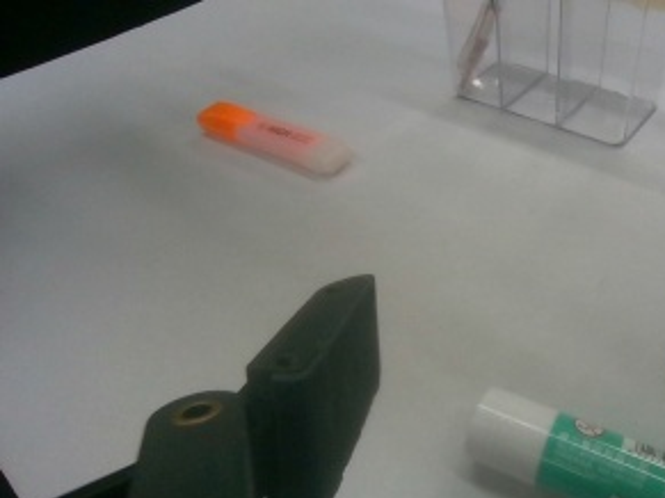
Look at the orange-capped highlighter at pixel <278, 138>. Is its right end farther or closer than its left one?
closer
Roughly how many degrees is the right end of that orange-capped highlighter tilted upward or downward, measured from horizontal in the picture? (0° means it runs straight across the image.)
downward by 19 deg
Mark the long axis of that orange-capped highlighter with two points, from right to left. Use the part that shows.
<349, 163> and <199, 111>
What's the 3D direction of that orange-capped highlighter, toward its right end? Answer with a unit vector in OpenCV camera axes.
x=0.72, y=0.32, z=-0.62
